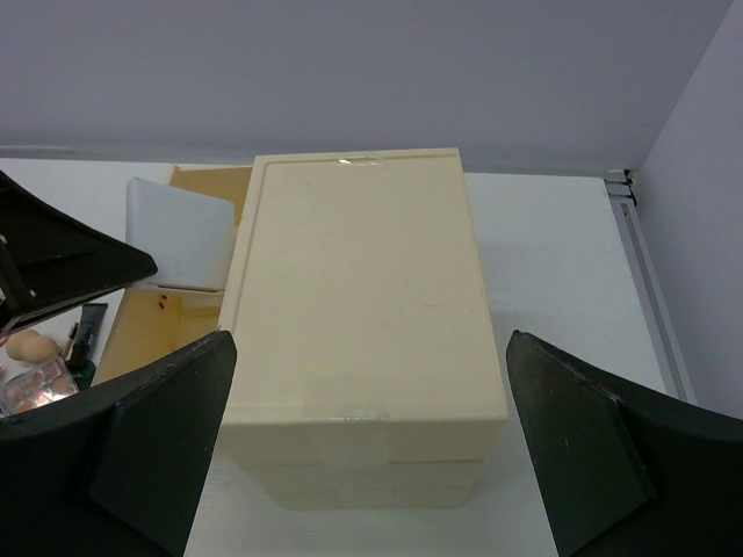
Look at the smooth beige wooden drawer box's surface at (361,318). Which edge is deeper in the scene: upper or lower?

Upper.

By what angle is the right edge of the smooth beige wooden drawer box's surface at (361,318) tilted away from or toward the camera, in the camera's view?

5° toward.

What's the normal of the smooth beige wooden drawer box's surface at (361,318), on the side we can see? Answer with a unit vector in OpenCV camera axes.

[-0.05, -0.59, -0.81]

